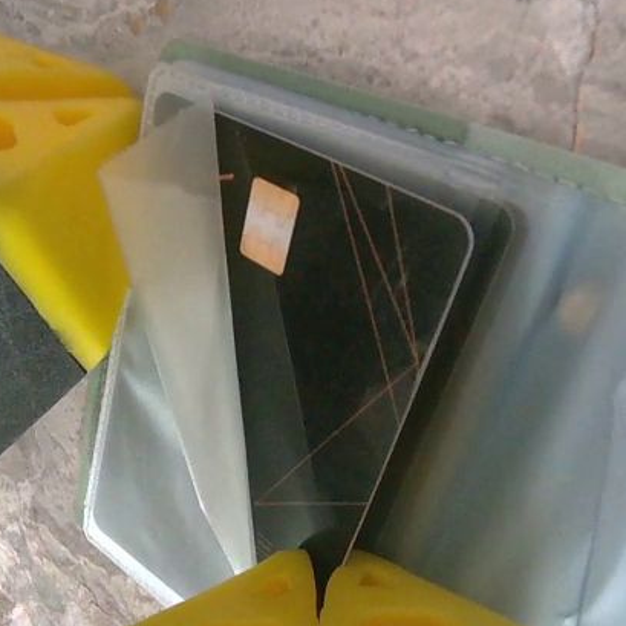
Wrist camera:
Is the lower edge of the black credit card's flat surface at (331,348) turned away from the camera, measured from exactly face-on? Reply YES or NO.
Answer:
YES
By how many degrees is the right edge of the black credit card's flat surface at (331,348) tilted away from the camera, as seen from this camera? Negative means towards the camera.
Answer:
-32
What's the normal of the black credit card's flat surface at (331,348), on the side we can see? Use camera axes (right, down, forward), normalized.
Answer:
(-0.55, 0.16, -0.82)
